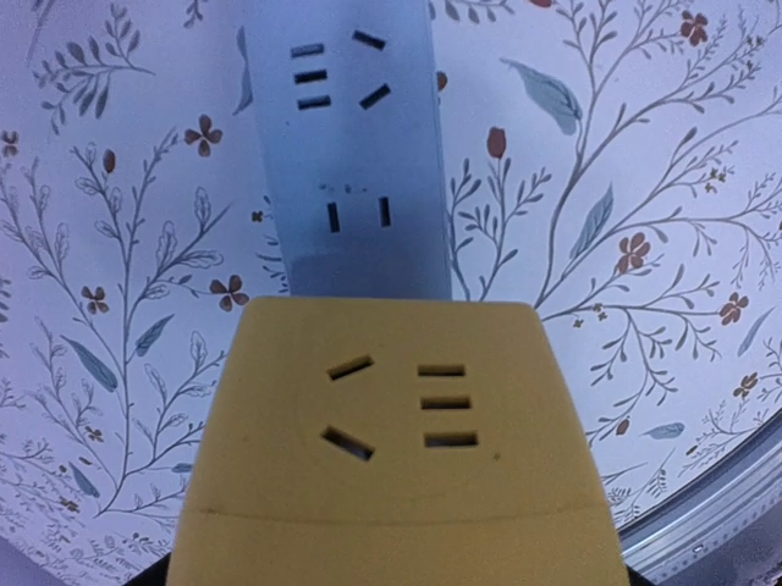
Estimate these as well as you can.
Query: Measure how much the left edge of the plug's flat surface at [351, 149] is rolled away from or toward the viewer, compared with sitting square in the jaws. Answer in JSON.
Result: {"direction": "toward", "degrees": 1}
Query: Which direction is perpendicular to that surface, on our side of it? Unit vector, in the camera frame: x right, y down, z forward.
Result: x=0.02, y=0.43, z=-0.90
